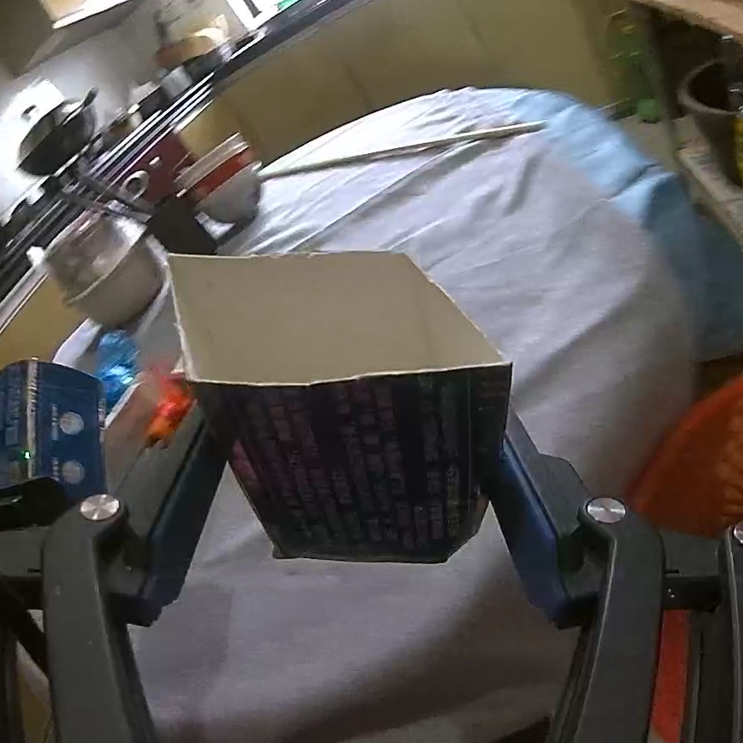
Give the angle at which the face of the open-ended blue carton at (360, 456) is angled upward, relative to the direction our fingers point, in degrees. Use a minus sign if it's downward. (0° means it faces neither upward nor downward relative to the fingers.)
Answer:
-15
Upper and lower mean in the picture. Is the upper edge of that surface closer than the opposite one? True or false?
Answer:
true
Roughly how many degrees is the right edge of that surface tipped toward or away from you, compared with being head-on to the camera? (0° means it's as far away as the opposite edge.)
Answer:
toward by 3 deg
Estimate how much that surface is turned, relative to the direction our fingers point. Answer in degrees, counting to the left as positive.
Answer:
3
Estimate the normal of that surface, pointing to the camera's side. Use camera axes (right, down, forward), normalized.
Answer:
[-0.02, 0.65, -0.76]
